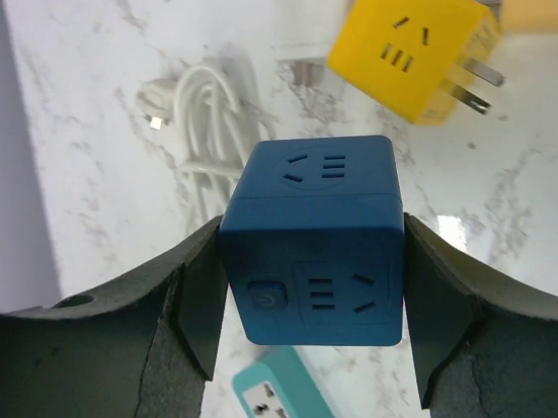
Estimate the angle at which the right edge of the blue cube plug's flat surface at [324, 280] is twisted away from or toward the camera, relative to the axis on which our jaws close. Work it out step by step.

Normal (right, down, forward): x=-0.15, y=0.57, z=-0.81
Line between the fingertips: x=0.99, y=0.00, z=-0.11
Result: 4 deg toward the camera

